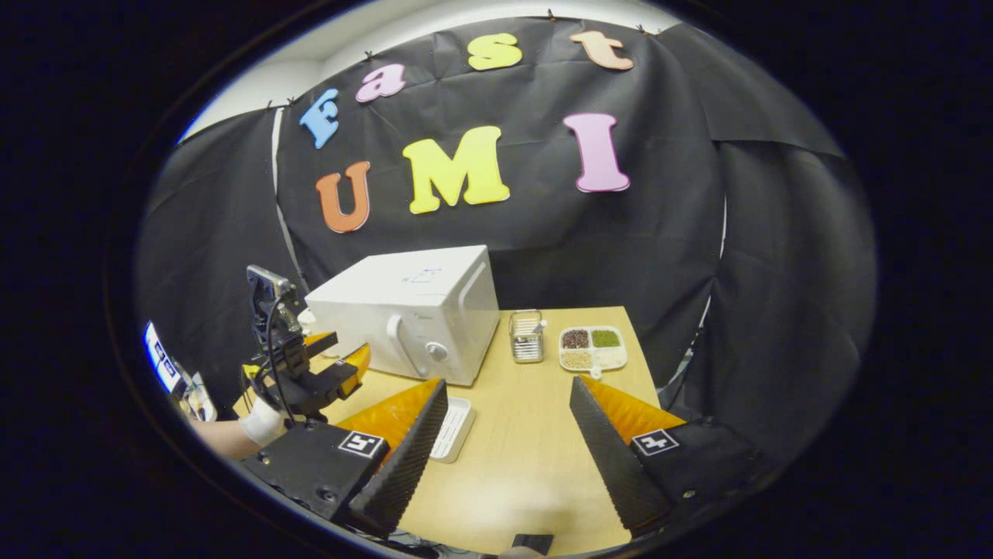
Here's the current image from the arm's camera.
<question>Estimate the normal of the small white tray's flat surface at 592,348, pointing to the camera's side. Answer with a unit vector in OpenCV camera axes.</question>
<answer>(-0.17, -0.89, -0.42)</answer>
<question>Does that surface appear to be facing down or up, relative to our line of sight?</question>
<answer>up</answer>
